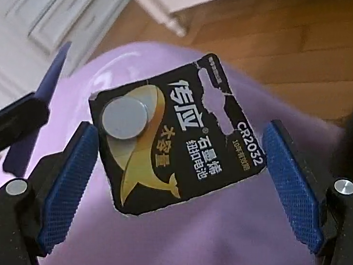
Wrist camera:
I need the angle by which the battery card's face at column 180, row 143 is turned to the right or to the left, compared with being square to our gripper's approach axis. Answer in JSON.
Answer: {"direction": "left", "degrees": 3}
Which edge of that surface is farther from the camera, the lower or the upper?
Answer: the upper edge
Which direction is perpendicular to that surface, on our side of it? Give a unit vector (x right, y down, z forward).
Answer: (-0.04, -0.23, -0.97)
